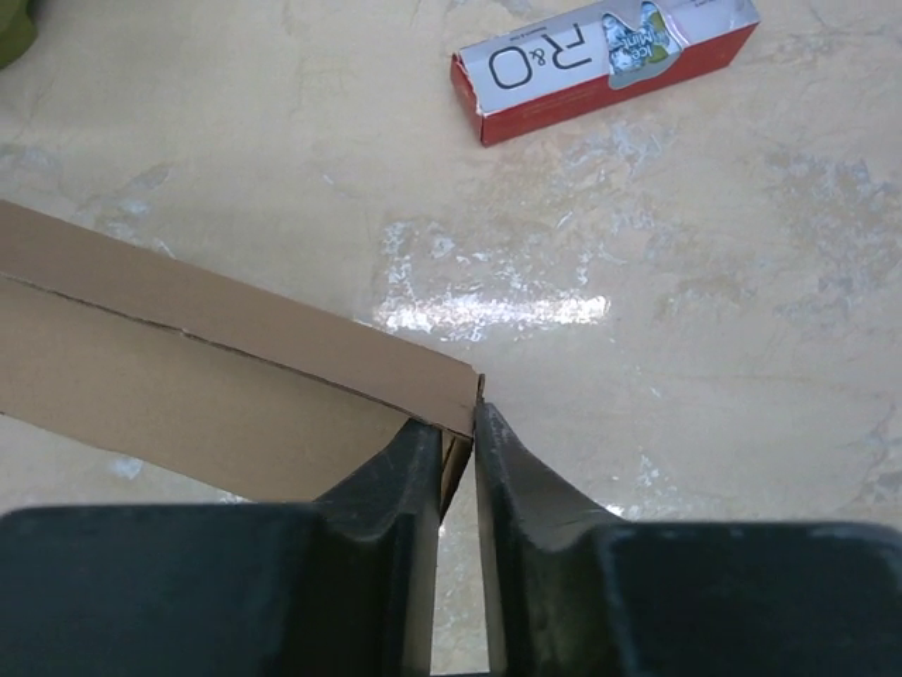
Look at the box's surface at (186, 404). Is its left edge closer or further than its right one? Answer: further
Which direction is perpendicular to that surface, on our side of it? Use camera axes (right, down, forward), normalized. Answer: x=-0.14, y=0.06, z=-0.99
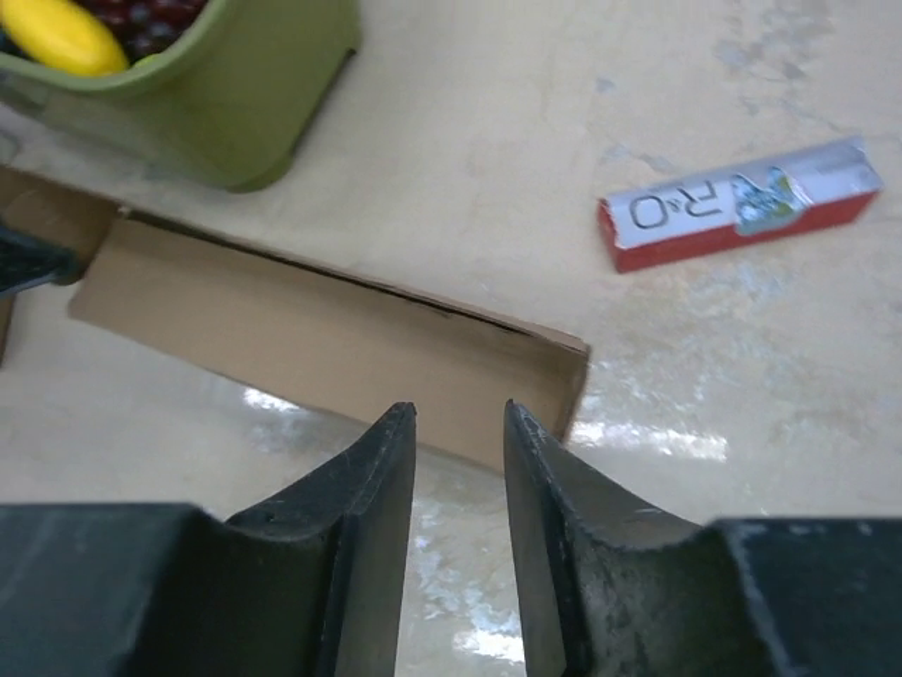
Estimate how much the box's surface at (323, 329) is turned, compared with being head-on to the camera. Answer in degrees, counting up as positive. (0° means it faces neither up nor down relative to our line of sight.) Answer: 13
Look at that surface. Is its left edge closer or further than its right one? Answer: further
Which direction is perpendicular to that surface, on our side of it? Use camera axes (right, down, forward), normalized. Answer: x=-0.20, y=-0.20, z=-0.96
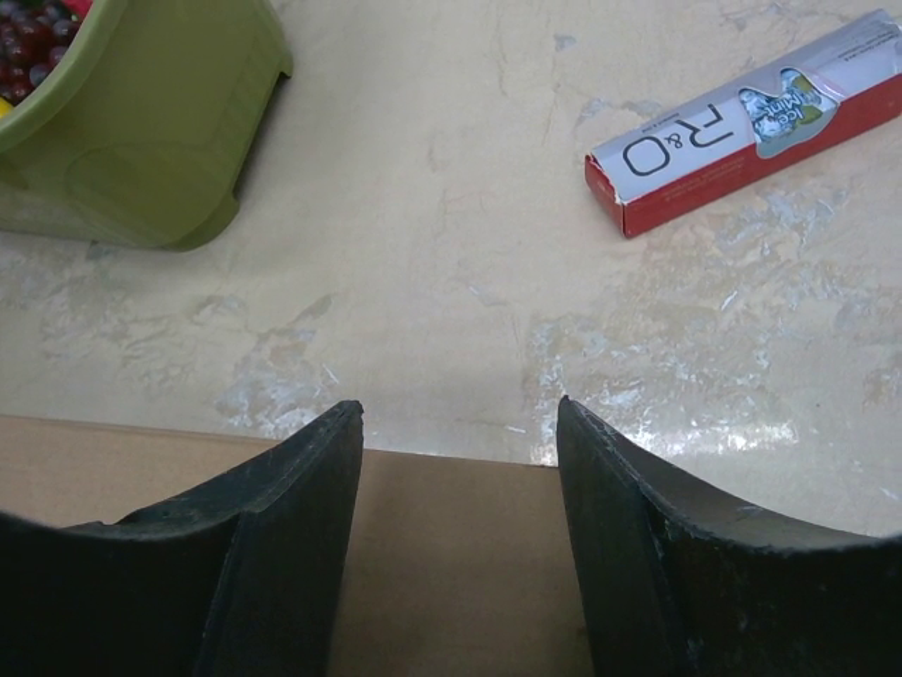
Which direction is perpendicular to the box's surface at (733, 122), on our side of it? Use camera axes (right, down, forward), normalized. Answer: x=-0.28, y=-0.30, z=-0.91
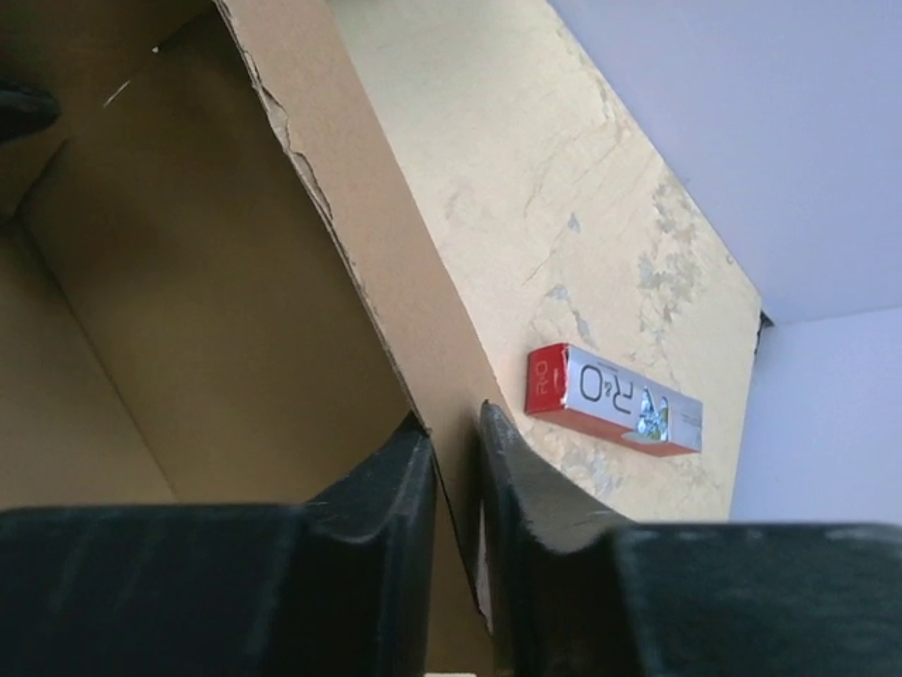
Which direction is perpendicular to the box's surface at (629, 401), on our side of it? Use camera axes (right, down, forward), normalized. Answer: x=0.60, y=-0.14, z=-0.79
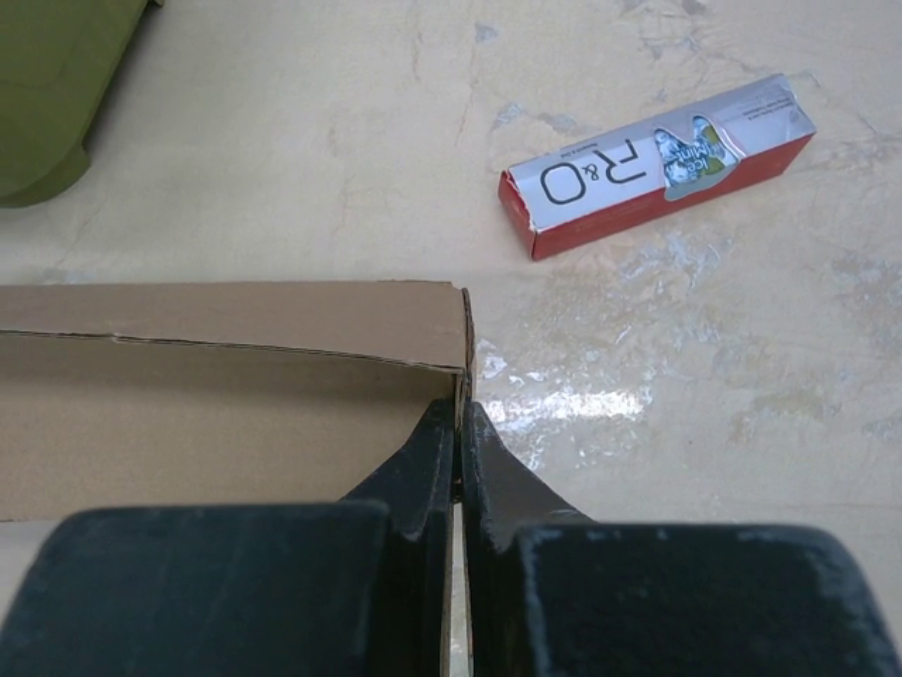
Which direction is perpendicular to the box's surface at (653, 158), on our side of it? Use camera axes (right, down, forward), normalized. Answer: x=-0.03, y=-0.22, z=-0.98
